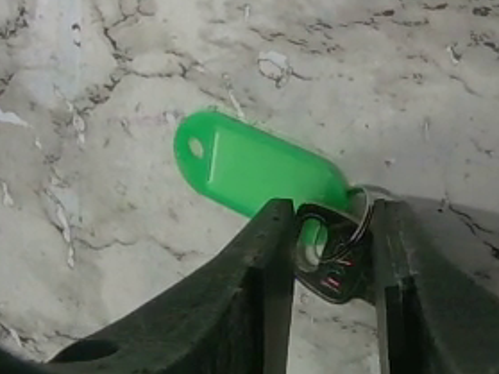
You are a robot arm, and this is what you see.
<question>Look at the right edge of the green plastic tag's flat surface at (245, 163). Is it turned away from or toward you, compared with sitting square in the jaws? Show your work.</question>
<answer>Normal (right, down, forward): x=-0.61, y=0.20, z=-0.77
Line between the fingertips: x=0.99, y=0.00, z=-0.15
Result: Toward</answer>
